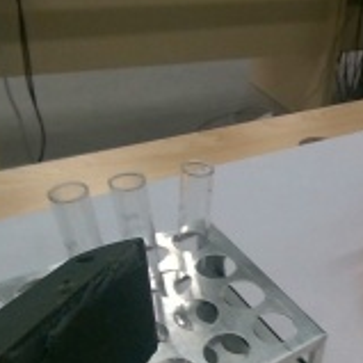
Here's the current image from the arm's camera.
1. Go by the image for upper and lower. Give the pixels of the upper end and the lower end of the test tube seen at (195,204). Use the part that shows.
(199,160) and (191,247)
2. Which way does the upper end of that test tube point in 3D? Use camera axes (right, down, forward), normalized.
[0.07, -0.82, -0.57]
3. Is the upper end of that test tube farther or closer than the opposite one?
closer
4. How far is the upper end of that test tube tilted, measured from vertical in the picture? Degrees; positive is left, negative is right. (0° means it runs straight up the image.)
-5
